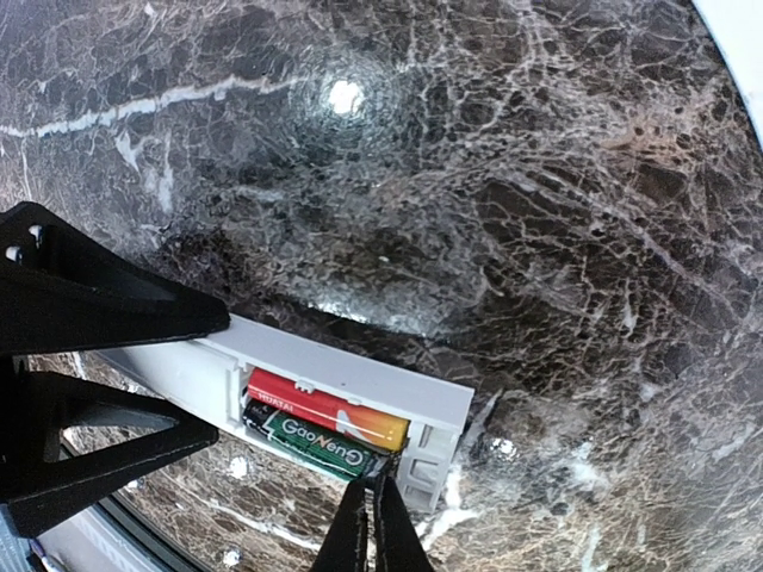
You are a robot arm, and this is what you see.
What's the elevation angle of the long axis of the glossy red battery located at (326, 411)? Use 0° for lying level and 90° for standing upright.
0 degrees

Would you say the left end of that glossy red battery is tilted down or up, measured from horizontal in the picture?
up

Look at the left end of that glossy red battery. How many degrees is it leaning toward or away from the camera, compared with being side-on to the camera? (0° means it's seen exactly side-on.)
19 degrees away from the camera

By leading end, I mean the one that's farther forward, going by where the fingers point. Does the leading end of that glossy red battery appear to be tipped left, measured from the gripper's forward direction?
yes

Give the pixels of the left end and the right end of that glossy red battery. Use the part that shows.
(248, 380) and (405, 438)

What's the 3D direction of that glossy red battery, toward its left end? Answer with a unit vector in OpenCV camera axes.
(-0.93, -0.24, 0.27)

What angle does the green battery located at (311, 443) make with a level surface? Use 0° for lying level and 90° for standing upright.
4 degrees

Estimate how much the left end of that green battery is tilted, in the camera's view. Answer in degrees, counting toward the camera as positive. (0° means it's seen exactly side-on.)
-21

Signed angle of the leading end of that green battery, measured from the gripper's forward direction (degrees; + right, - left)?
-65

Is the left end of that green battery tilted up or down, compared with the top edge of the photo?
up

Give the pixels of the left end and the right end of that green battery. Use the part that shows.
(244, 409) and (380, 473)

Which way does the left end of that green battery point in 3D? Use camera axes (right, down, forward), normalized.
(-0.91, -0.27, 0.32)

